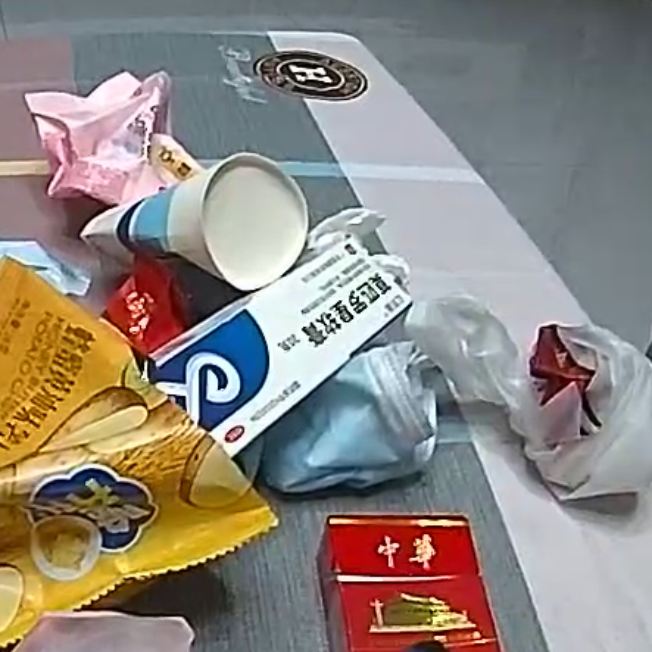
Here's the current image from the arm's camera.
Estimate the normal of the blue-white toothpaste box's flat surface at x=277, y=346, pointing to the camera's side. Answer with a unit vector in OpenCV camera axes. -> [0.45, -0.57, -0.69]
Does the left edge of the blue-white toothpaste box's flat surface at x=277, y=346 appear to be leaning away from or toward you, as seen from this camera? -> toward me
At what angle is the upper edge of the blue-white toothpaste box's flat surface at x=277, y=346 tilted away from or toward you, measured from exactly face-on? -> away from me by 38 degrees
